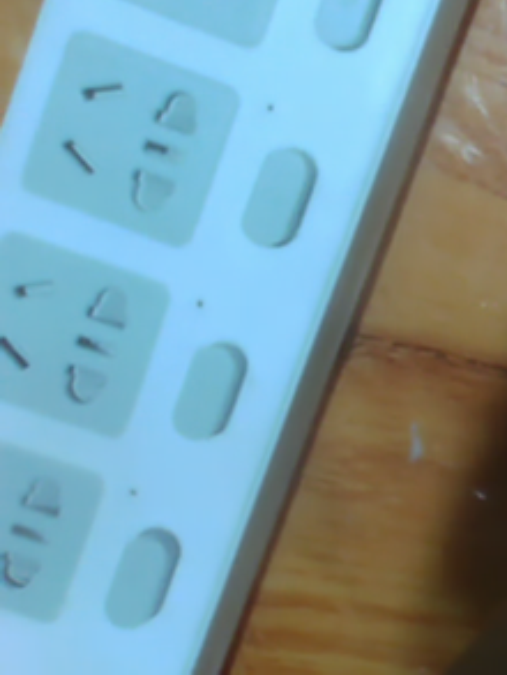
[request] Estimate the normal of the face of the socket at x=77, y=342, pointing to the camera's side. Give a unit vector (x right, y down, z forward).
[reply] (-0.34, 0.18, -0.92)
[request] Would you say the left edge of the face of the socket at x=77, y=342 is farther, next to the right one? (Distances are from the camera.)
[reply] yes
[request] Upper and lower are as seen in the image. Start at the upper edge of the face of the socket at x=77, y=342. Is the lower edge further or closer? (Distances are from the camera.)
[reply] further
